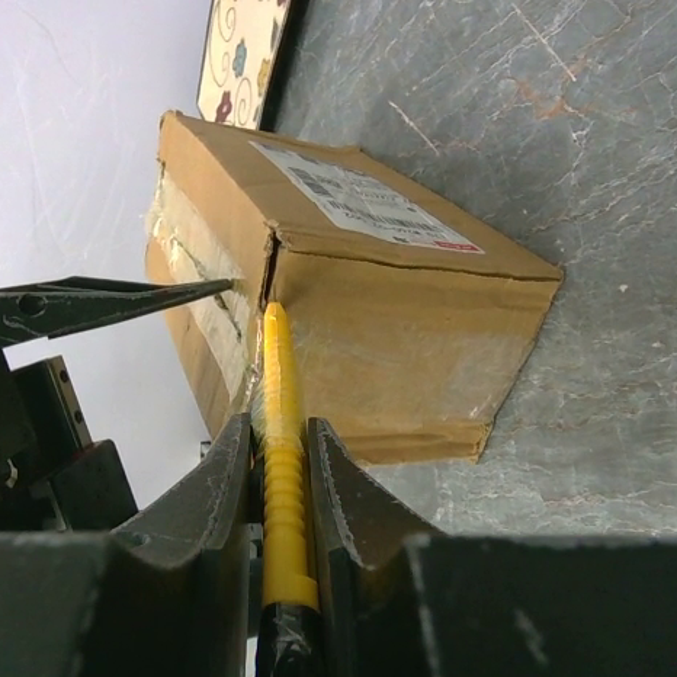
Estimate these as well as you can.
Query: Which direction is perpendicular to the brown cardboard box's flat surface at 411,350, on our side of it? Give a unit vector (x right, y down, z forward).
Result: [0.40, 0.55, -0.73]
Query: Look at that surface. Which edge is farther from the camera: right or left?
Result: the right edge
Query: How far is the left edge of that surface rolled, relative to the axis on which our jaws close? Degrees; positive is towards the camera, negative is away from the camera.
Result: 19
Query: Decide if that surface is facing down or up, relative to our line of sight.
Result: down
